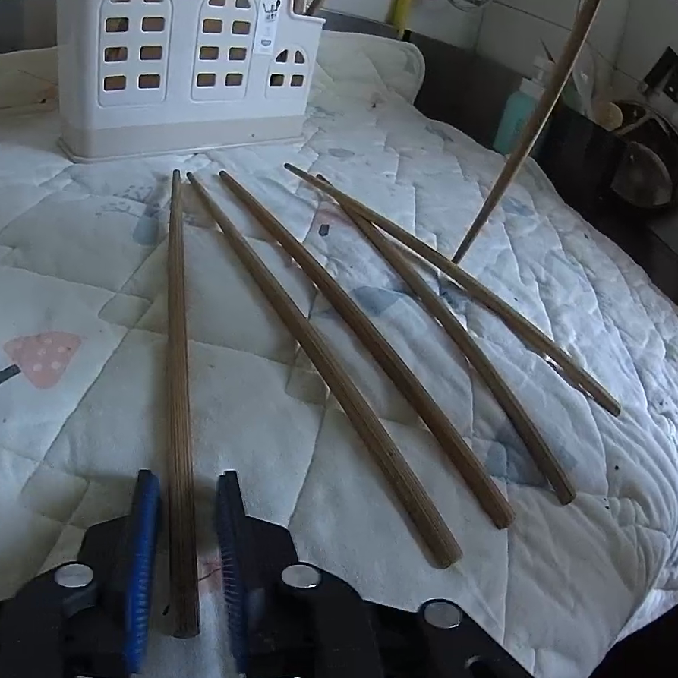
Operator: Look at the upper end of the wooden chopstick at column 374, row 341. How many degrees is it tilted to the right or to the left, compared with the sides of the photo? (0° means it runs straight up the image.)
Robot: Left by 39 deg
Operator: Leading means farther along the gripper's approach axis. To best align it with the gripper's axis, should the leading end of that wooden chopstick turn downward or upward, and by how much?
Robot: Turn it down by 34 deg
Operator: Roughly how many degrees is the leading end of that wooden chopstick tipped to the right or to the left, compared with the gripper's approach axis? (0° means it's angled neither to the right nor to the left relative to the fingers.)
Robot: Left by 24 deg
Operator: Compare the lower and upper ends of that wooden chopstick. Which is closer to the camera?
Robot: Lower
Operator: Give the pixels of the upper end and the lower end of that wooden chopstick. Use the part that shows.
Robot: column 220, row 172 and column 506, row 526
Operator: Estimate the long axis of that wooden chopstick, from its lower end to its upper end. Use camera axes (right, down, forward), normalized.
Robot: (-0.53, -0.68, 0.51)
